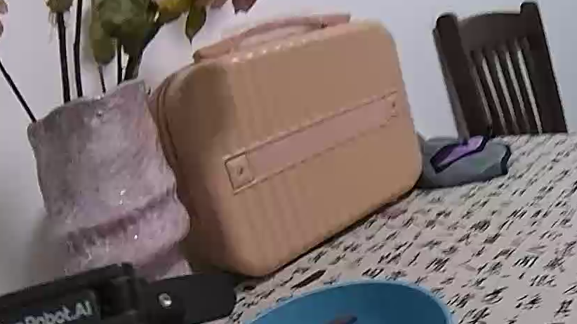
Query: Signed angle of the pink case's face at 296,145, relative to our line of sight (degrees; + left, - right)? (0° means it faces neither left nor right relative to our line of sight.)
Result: -33
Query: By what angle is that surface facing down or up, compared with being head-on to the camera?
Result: up by 3°
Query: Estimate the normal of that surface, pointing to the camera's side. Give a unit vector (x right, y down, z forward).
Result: x=0.53, y=-0.02, z=-0.85
